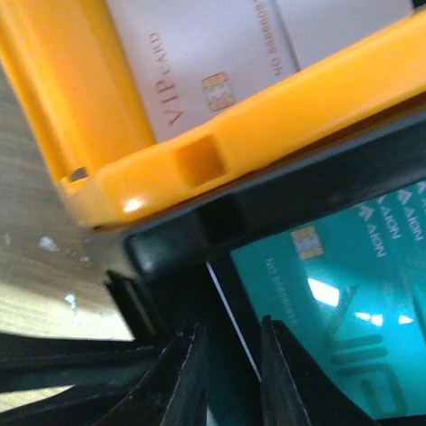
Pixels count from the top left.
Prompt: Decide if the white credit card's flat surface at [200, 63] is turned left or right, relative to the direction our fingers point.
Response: Left

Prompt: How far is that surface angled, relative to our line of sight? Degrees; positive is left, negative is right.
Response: 17

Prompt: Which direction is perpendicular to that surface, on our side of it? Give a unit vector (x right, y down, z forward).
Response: [-0.25, 0.21, -0.94]

